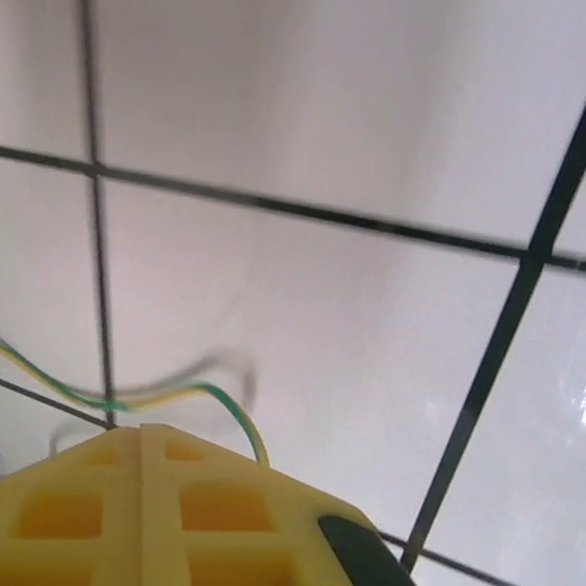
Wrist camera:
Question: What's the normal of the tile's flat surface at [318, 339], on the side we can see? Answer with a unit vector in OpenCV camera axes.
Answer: x=-0.25, y=0.53, z=-0.81

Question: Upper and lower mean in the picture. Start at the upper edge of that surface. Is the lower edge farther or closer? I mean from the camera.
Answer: Farther

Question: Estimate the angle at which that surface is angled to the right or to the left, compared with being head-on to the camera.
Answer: 16 deg to the left

